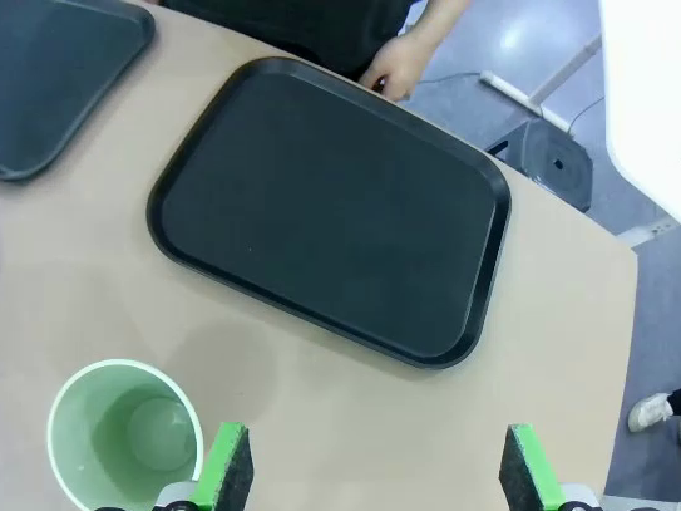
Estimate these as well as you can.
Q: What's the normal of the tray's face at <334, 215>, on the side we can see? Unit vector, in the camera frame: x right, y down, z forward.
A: [0.24, -0.33, -0.91]
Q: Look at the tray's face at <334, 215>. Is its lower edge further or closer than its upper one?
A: closer
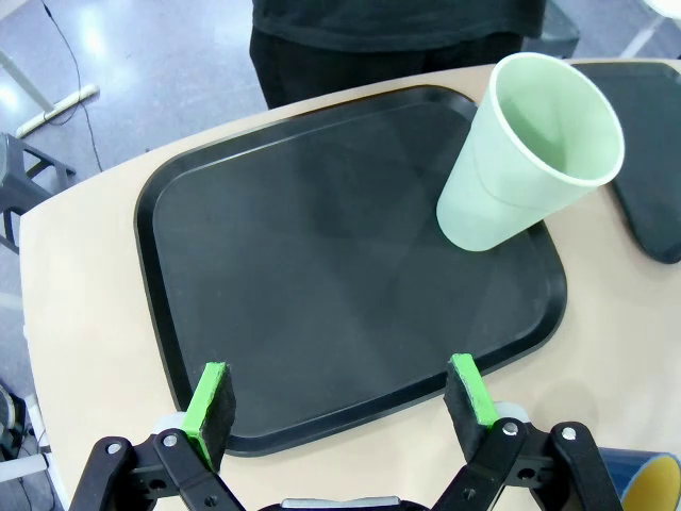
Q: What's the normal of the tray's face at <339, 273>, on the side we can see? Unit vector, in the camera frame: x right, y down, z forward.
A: [0.02, -0.26, -0.97]
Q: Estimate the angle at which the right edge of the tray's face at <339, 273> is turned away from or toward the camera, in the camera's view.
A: 1 degree away
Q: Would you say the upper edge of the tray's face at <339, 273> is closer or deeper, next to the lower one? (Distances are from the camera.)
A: deeper
